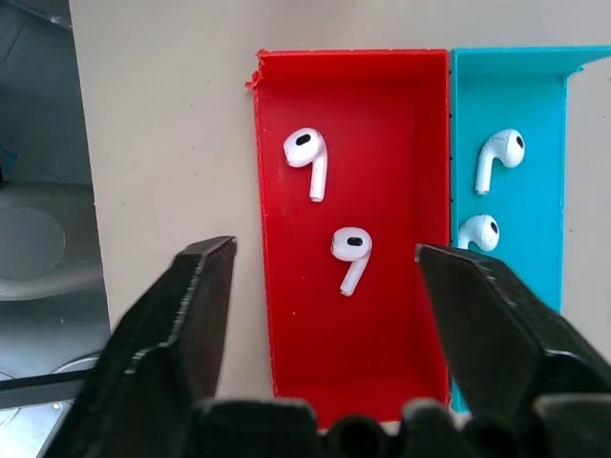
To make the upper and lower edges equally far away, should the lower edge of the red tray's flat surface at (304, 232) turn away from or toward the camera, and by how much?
turn it 6° toward the camera
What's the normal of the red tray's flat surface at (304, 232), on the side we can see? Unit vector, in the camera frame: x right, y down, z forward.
(0.11, 0.10, -0.99)
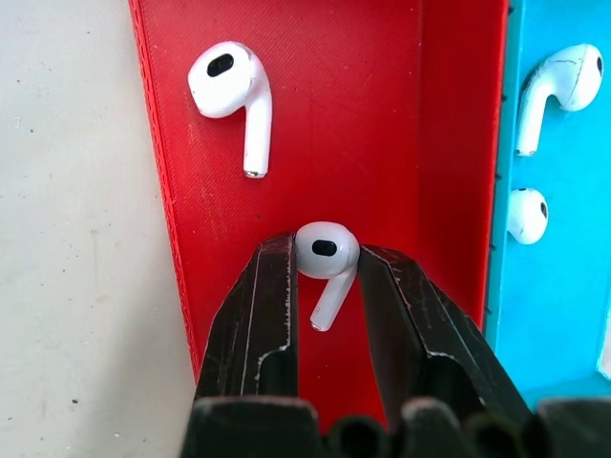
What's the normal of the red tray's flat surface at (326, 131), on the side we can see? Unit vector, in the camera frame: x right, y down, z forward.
(0.21, 0.26, -0.94)
